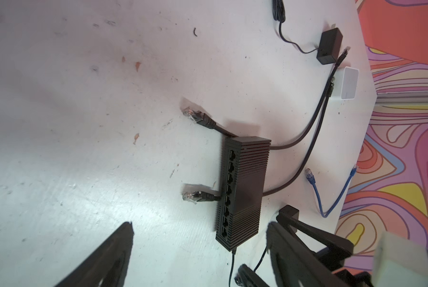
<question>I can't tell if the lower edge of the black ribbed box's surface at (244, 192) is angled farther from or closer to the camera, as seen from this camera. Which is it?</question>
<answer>Farther.</answer>
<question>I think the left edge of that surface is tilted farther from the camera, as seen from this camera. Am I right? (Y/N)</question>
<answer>N</answer>
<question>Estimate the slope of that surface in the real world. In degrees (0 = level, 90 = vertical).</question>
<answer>2 degrees.</answer>
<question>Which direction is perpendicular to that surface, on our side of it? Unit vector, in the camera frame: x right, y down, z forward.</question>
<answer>x=0.63, y=0.19, z=-0.75</answer>
